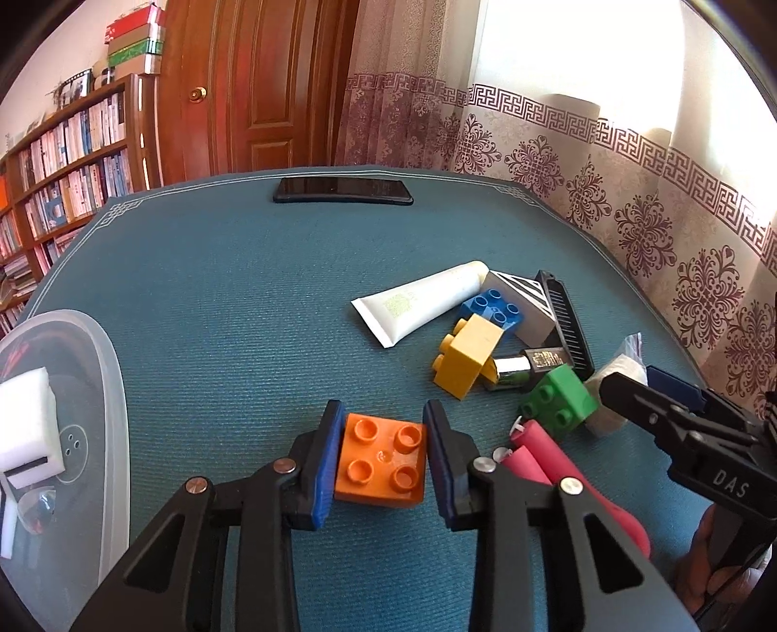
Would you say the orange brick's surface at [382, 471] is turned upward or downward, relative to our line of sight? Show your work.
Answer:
Normal (right, down, forward): x=0.12, y=-0.62, z=-0.77
Result: Up
